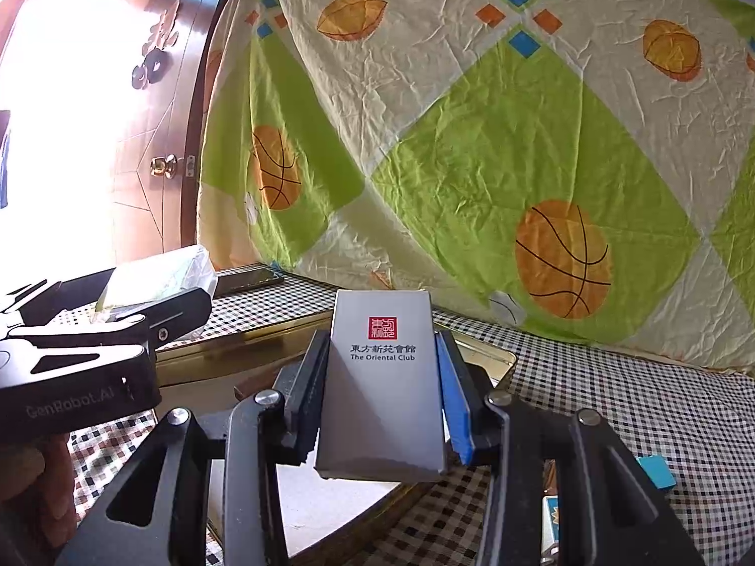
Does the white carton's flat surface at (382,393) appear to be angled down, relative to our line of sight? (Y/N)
N

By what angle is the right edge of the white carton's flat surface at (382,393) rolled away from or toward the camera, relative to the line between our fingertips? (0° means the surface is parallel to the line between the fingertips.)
toward by 1°

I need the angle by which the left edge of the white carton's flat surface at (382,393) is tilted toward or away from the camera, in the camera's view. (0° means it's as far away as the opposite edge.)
0°

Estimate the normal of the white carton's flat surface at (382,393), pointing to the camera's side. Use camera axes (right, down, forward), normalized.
[-0.02, -0.66, -0.75]

